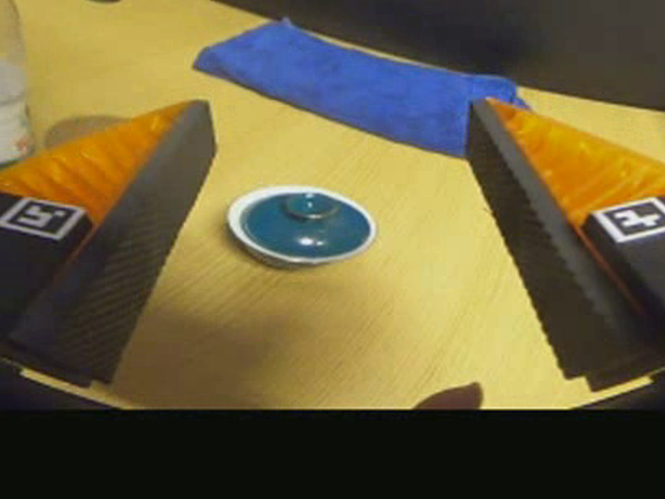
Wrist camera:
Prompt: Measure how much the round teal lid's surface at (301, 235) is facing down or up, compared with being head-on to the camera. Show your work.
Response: Normal (right, down, forward): [-0.01, -0.56, -0.83]
Result: up by 36 degrees

